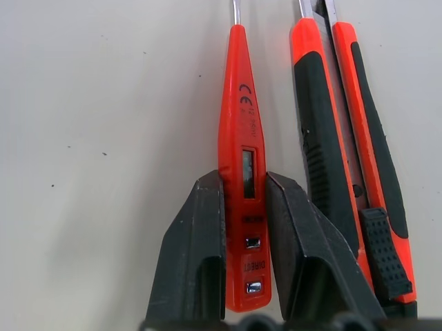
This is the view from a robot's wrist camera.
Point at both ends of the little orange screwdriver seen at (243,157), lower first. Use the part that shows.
(251,311) and (234,0)
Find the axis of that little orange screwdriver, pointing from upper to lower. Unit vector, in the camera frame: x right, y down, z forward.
(0.03, 0.98, -0.21)
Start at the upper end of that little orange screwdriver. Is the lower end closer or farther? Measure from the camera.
Closer.
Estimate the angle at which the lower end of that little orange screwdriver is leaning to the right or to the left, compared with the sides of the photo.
Right by 3 degrees.
